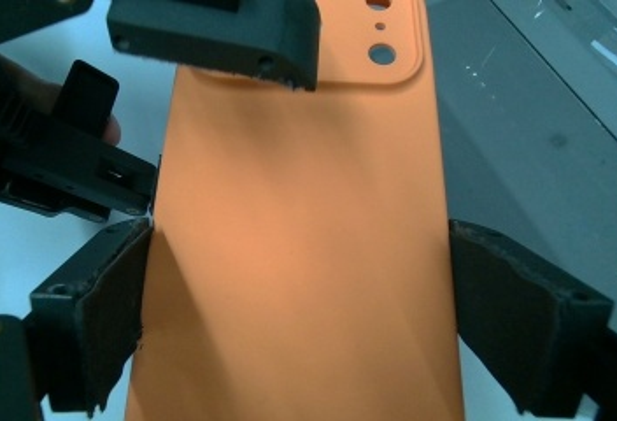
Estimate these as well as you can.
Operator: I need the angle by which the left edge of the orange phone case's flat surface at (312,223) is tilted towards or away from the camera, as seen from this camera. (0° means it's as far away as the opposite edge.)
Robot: 6 degrees towards
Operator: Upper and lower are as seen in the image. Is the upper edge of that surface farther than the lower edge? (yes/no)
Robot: yes
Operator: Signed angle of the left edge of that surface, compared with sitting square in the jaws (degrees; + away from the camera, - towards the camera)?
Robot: 3
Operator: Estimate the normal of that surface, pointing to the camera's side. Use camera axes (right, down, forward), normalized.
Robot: (0.09, -0.25, -0.96)
